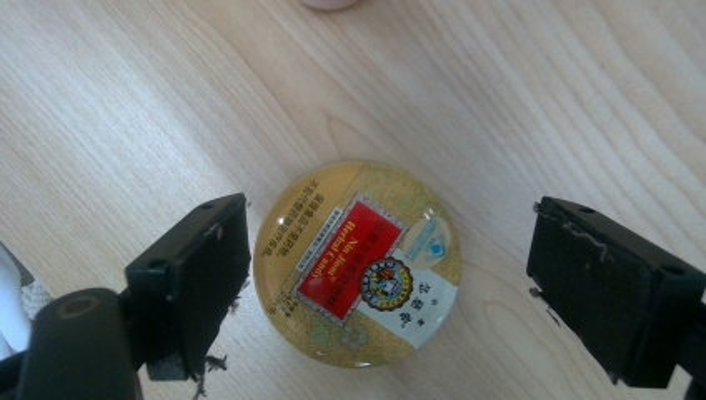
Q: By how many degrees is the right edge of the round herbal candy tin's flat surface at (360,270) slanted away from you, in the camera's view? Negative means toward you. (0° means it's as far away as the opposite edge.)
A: 3
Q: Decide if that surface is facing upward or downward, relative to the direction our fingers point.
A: Up
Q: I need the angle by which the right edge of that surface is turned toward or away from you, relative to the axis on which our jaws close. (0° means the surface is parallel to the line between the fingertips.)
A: 2 degrees away
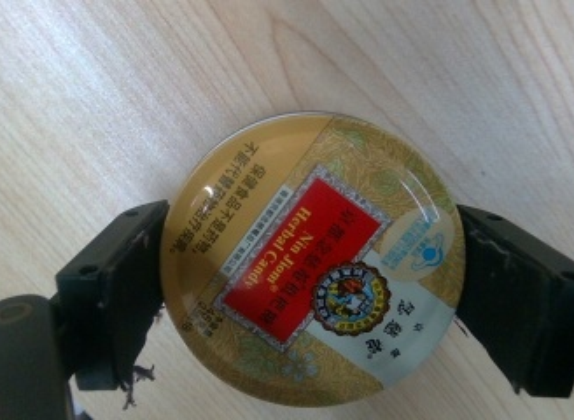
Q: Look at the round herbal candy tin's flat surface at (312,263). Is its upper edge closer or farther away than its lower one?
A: Closer
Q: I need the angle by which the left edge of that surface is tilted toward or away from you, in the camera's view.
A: 6 degrees toward
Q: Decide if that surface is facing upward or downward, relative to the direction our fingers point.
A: Up
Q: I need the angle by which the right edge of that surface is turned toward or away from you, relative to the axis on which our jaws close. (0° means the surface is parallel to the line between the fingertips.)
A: 1 degree toward
